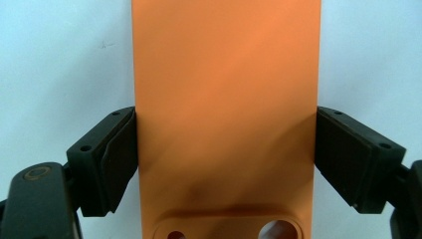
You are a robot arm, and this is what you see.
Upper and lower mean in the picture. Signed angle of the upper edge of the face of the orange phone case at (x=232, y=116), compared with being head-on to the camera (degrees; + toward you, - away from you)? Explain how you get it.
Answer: Normal (right, down, forward): x=0.02, y=0.11, z=-0.99
Result: 6
